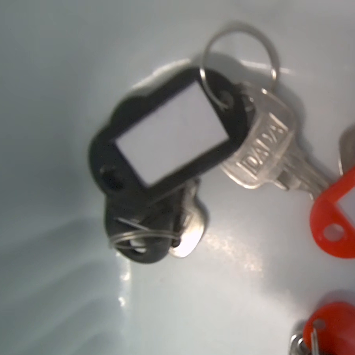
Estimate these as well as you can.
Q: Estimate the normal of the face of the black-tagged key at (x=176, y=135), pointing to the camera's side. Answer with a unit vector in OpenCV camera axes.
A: [-0.37, 0.29, -0.88]
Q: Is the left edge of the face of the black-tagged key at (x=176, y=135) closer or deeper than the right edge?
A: Deeper.
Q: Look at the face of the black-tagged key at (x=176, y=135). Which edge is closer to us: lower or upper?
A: Upper.
